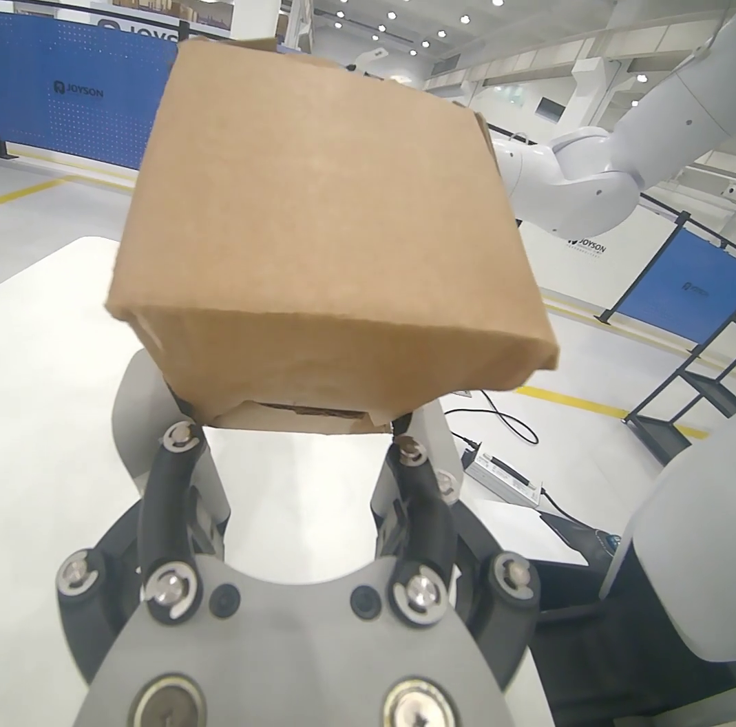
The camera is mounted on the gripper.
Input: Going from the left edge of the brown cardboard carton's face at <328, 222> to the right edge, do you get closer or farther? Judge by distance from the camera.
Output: farther
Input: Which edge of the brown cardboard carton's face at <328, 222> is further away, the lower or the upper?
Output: upper
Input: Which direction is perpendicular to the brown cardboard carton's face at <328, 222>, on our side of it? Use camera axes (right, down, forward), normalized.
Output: [0.31, -0.34, -0.89]
